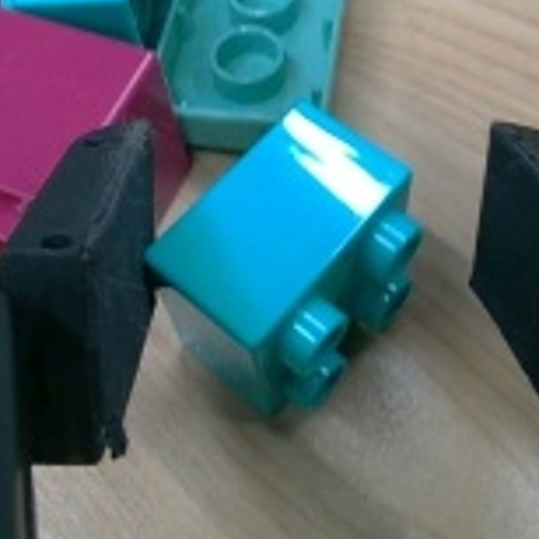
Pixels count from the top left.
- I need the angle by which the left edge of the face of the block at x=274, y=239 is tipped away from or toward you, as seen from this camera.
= Away from me by 5°
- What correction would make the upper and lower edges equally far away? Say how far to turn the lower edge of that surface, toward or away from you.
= Turn it away from me by 27°
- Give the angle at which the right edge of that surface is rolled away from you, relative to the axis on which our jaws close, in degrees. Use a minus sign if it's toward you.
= -6
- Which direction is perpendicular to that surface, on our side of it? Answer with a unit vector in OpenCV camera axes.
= x=-0.09, y=-0.42, z=-0.90
